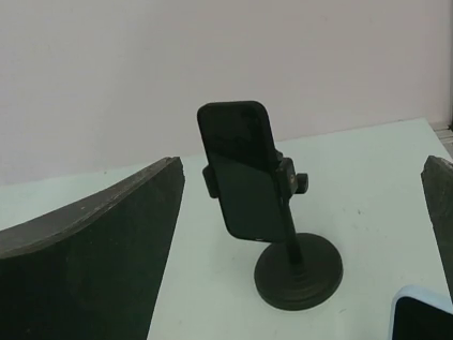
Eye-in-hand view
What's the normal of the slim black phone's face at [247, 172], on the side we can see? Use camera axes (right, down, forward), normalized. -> x=-0.48, y=0.52, z=-0.70
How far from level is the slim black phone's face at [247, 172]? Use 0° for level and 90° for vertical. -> 84 deg
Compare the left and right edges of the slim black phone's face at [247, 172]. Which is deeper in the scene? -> The left edge
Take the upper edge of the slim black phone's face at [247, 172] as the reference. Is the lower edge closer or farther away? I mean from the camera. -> Farther away
